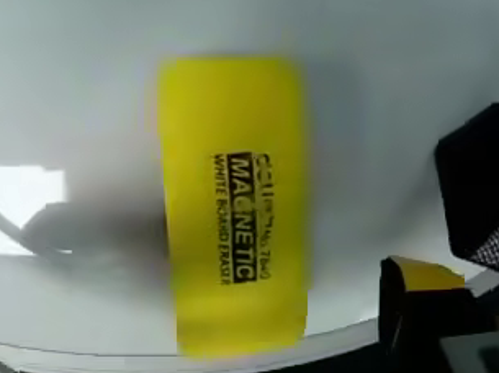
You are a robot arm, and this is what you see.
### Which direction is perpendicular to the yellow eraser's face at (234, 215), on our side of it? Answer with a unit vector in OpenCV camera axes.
[0.18, 0.13, -0.98]

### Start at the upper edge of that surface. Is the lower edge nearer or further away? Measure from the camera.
Further away

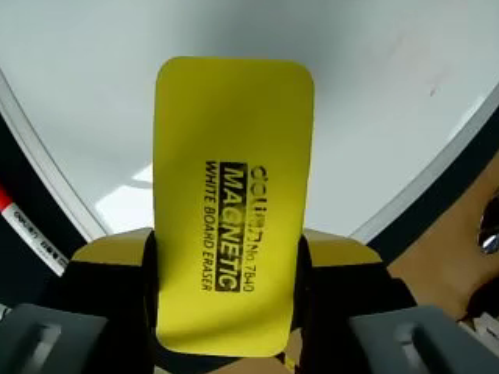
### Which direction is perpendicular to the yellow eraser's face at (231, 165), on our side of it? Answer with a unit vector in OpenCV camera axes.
[0.09, 0.07, -0.99]

